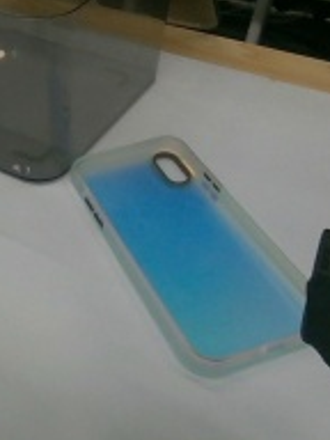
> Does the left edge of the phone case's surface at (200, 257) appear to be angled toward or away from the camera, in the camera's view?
Toward the camera.
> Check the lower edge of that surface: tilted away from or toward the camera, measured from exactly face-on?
Toward the camera.
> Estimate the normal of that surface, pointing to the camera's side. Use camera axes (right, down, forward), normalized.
(0.16, -0.71, -0.68)
